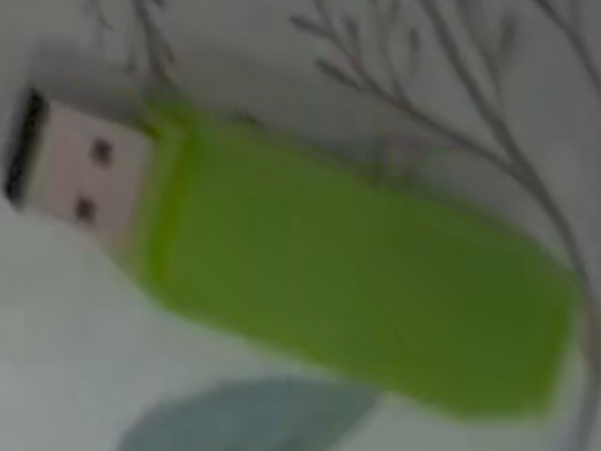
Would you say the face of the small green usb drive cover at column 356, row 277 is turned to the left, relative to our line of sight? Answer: no
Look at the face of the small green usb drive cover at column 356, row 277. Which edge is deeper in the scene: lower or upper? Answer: lower
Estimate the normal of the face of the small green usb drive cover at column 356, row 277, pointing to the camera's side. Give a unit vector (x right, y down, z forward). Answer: (0.56, 0.43, -0.71)
